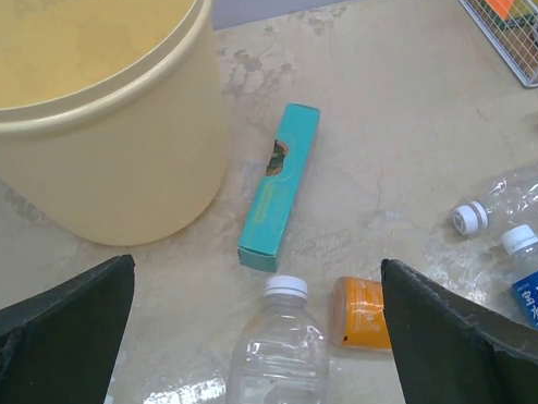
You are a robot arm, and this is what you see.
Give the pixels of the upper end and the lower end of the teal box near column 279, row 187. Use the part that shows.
column 305, row 105 and column 253, row 268
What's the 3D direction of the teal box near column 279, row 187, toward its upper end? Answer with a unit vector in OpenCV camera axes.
(0.28, -0.85, 0.44)
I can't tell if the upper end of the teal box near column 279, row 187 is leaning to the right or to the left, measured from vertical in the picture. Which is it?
to the right
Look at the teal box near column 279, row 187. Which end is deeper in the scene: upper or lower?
the upper end
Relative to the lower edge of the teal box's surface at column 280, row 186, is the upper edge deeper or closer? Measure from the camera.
deeper
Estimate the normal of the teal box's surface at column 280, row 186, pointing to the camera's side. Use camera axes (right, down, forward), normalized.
(-0.05, -0.47, -0.88)
